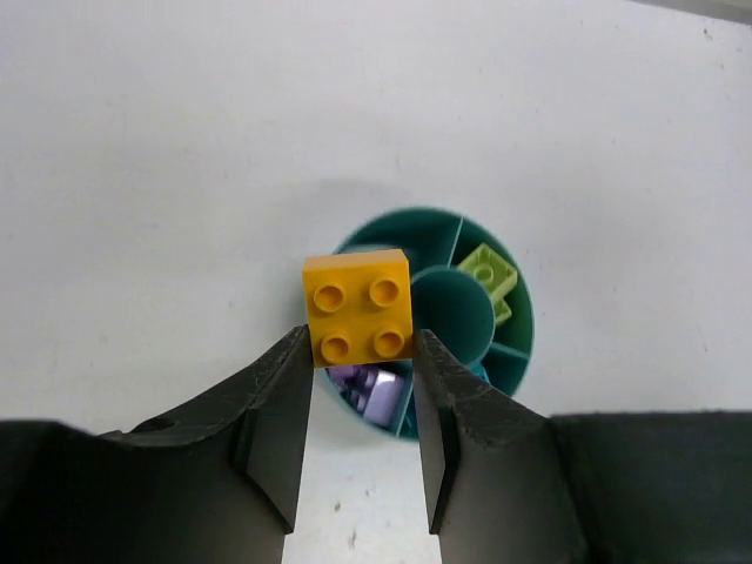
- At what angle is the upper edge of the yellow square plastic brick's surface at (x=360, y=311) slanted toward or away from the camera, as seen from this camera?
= 17° toward
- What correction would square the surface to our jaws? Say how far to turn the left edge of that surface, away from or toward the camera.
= 0°
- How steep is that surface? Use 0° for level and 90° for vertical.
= 27°
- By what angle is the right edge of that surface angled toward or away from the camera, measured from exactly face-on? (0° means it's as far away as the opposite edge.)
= 2° toward
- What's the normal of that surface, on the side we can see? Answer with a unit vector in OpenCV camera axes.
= [0.00, 0.23, -0.97]
